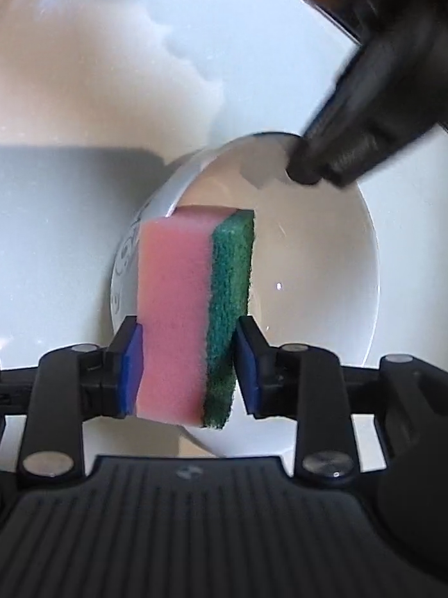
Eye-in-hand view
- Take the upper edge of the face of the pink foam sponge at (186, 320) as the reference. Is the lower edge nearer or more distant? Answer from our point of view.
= more distant
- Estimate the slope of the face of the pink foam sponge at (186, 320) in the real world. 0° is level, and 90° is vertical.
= 43°
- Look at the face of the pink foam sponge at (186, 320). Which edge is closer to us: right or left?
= right
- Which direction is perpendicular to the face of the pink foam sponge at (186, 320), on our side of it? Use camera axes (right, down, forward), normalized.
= x=-0.09, y=0.22, z=-0.97
